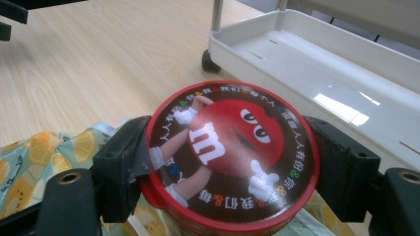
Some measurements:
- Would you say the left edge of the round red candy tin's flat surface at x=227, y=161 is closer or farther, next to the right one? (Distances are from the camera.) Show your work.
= Normal (right, down, forward): (0.07, -0.59, -0.80)
Result: closer
